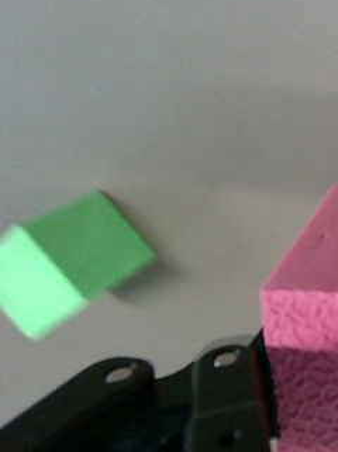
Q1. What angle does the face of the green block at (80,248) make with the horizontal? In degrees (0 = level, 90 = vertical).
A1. 88 degrees

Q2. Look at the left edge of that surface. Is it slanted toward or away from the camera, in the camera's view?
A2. toward

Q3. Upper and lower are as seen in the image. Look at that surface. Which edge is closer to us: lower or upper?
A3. the lower edge

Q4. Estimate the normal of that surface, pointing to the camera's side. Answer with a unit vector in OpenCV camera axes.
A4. x=0.50, y=-0.46, z=-0.73

